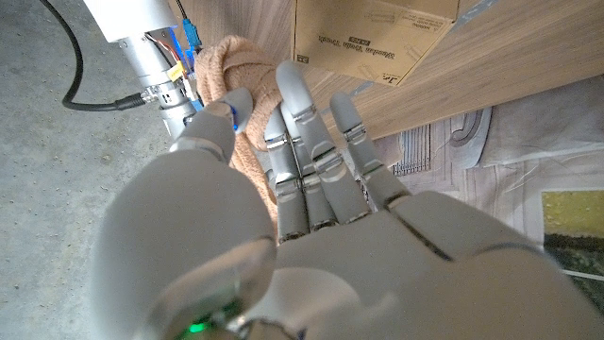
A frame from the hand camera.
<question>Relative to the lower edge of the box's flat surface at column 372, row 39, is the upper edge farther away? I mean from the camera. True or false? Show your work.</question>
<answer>Normal (right, down, forward): [-0.20, 0.96, -0.19]
Result: False</answer>
